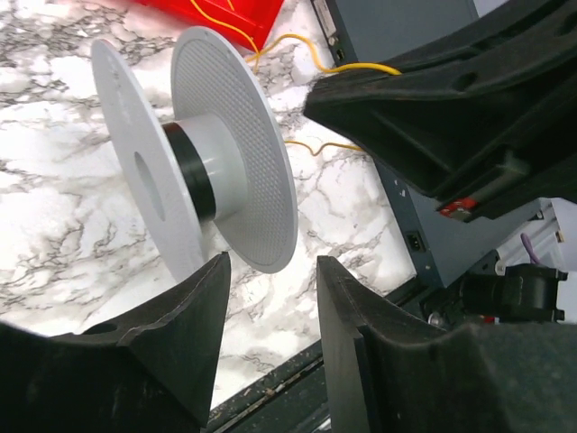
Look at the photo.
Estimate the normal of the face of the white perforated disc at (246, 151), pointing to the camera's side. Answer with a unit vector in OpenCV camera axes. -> x=-0.81, y=0.37, z=-0.46
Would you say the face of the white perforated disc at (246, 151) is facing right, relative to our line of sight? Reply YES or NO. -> NO
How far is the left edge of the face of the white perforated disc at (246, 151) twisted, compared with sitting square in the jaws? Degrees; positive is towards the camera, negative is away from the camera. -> -54
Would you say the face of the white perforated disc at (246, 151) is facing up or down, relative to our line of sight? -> Down
